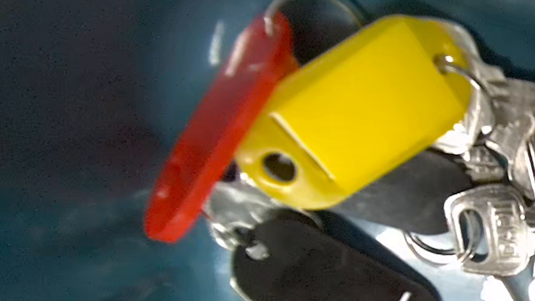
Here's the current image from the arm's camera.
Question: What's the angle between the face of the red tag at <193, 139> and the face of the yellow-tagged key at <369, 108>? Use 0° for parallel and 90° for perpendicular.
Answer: 49°.

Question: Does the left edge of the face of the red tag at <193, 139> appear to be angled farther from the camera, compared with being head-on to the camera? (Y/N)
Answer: Y

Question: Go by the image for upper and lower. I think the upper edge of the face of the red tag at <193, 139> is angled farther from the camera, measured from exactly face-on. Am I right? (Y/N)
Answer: Y

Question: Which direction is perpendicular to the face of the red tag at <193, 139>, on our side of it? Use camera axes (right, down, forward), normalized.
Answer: (-0.84, -0.34, -0.43)

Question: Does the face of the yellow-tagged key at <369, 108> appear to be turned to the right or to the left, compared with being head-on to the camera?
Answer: Left.

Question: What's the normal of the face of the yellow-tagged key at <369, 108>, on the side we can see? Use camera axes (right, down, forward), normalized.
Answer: (-0.36, 0.12, -0.93)

